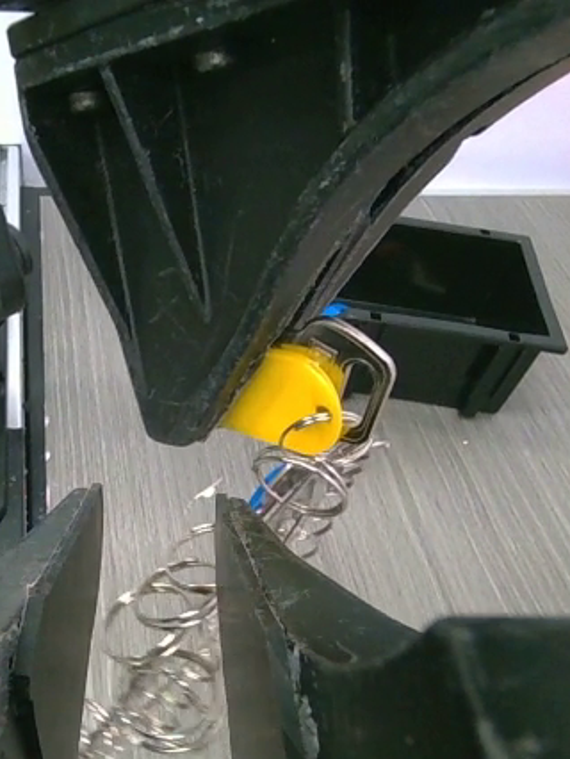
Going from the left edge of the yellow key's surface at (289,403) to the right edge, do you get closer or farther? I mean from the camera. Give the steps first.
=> Normal (right, down, forward): (-0.50, 0.38, -0.78)
Result: closer
